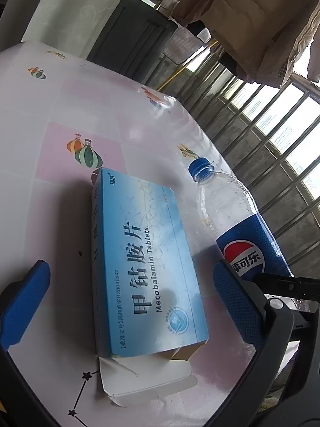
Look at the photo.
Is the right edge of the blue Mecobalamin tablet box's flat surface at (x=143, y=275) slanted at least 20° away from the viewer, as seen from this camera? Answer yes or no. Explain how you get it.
Normal (right, down, forward): (0.56, -0.56, -0.61)
Result: yes
